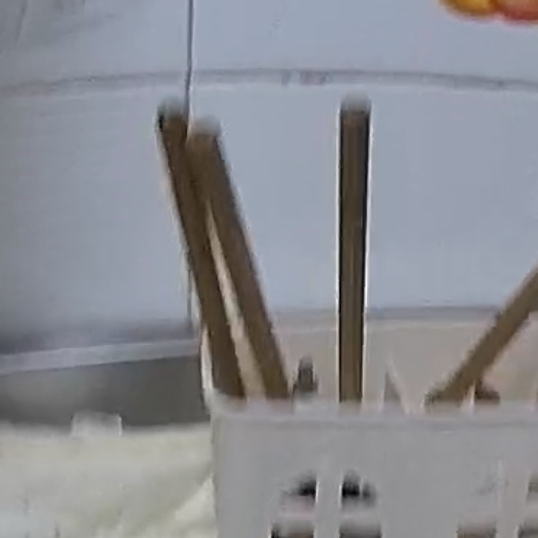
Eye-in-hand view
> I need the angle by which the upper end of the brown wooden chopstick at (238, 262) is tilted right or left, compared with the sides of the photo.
17° left.
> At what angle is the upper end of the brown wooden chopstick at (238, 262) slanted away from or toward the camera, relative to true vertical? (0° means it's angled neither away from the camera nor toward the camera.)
20° toward.
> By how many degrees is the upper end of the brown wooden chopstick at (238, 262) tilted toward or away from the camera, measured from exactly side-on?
39° toward.
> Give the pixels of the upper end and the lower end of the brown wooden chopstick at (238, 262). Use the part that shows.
(196, 123) and (281, 402)
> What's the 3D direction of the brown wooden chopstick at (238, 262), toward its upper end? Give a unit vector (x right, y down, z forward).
x=-0.21, y=-0.75, z=-0.63
